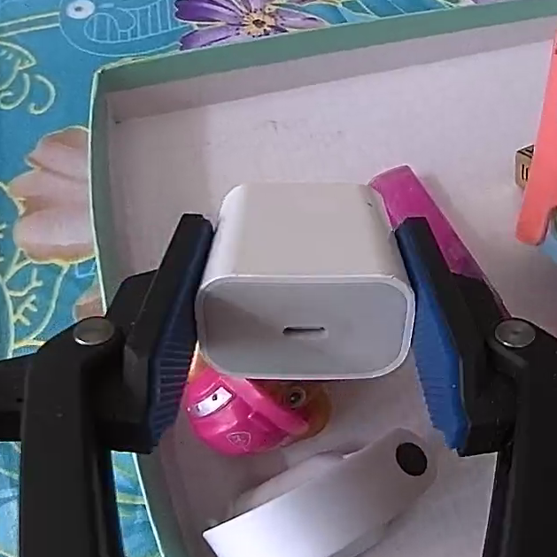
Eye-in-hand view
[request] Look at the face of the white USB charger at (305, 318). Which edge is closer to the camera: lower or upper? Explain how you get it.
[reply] Normal (right, down, forward): x=-0.03, y=0.61, z=-0.79
Result: upper
